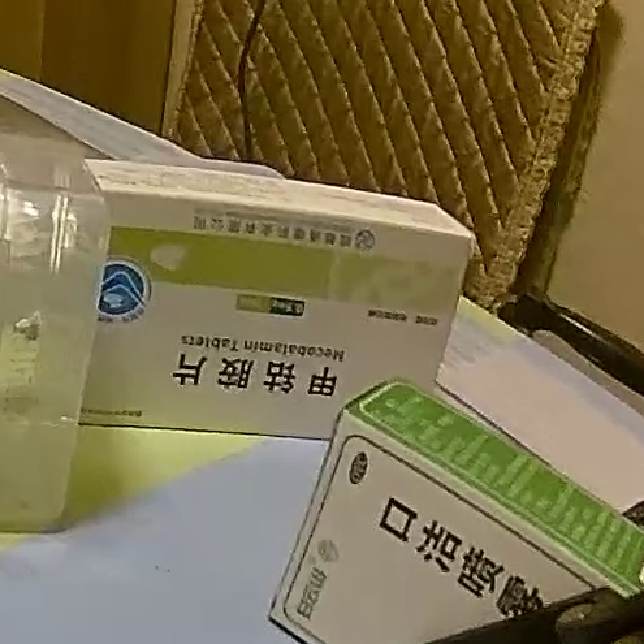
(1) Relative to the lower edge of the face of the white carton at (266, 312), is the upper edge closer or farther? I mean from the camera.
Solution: closer
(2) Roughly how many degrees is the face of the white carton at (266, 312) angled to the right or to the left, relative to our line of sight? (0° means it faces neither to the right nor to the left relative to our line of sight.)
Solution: 19 degrees right
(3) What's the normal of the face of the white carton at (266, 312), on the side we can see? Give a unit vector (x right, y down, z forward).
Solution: x=0.34, y=0.43, z=-0.84
